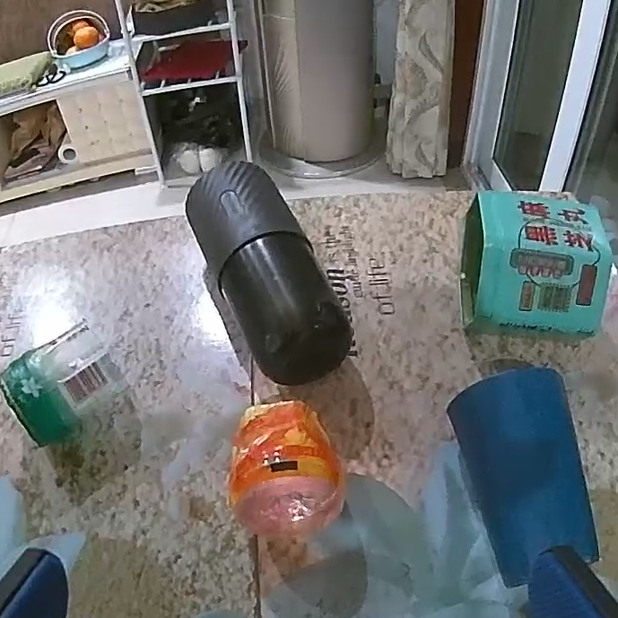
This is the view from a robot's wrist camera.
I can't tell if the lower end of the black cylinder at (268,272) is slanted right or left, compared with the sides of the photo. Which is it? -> right
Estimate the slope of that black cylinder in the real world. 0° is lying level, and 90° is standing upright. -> 9 degrees
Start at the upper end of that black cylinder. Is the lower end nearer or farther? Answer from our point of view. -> nearer
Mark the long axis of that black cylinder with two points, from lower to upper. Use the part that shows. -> (319,377) and (216,168)
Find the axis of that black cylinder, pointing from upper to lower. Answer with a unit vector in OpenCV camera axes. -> (0.39, 0.78, -0.48)
